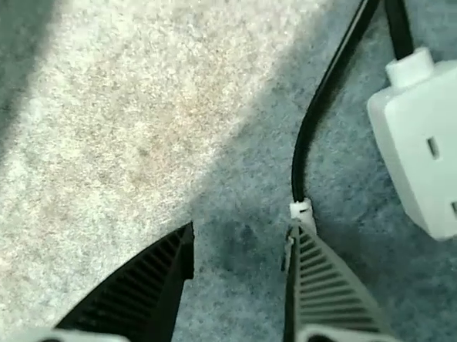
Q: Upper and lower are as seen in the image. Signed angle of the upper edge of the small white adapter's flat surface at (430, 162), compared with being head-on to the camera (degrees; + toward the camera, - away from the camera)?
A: 18
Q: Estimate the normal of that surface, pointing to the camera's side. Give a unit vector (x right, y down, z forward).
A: (-0.10, 0.31, -0.95)
